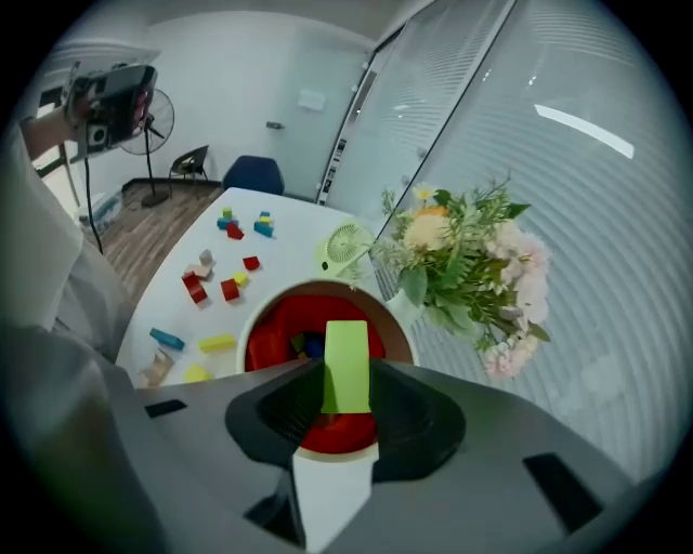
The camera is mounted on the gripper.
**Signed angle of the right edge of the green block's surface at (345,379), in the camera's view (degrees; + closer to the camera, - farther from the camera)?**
2

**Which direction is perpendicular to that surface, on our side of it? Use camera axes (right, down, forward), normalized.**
(-0.03, -0.42, -0.91)

